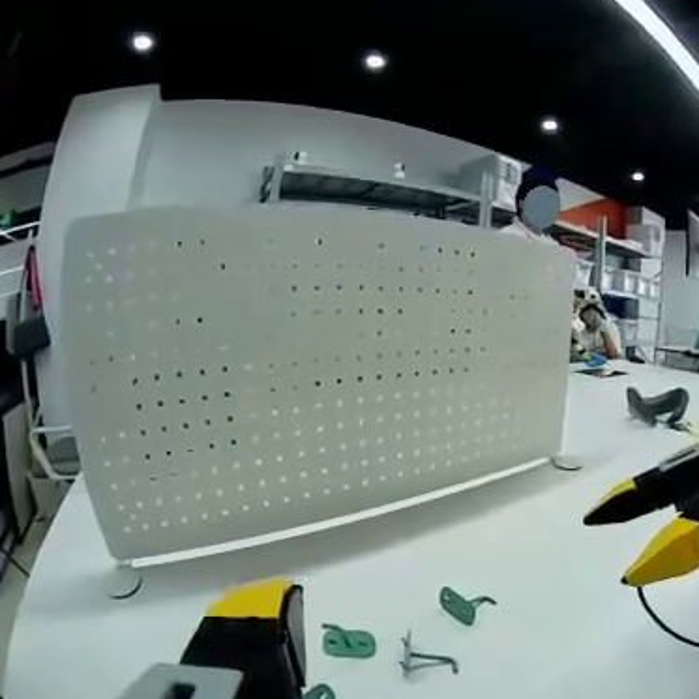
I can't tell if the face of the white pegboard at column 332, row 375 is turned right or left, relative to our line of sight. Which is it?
Right
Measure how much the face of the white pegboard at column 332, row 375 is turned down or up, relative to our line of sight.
Down by 10 deg
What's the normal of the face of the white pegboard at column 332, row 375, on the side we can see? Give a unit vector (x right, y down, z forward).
[0.34, 0.11, -0.94]
